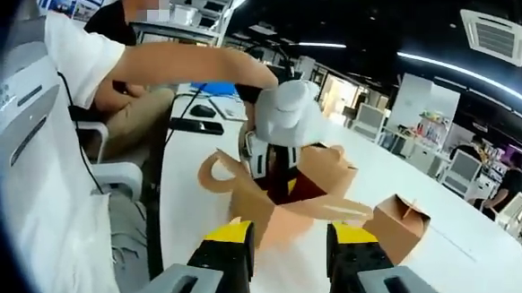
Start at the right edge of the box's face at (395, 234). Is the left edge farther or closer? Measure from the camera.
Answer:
farther
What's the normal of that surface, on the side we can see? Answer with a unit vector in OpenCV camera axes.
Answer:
(-0.85, -0.04, -0.53)
